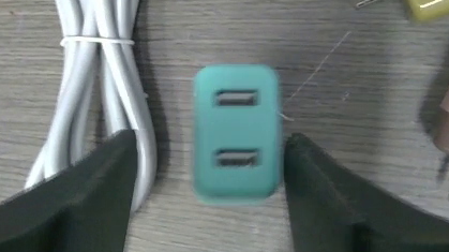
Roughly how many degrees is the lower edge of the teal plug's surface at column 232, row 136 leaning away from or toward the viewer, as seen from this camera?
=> 4° away
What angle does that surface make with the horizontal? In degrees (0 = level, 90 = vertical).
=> 18°
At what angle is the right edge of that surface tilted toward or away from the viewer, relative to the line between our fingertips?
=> 3° toward
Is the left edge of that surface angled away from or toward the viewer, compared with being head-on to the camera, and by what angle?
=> 1° away
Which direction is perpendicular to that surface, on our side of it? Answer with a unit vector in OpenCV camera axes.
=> (-0.03, 0.04, -1.00)
